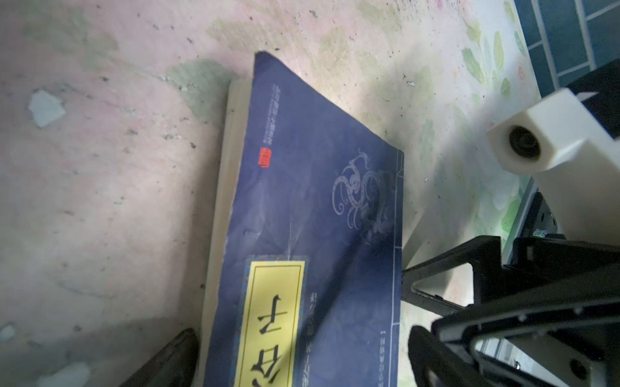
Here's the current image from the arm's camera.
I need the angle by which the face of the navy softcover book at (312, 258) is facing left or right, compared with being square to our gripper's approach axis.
Right by 40 degrees.

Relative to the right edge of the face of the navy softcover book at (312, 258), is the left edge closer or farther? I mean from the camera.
Closer.

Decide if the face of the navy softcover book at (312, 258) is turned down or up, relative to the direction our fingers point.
Up.

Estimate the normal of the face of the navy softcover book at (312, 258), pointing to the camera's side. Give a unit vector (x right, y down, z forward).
[0.64, -0.08, -0.77]

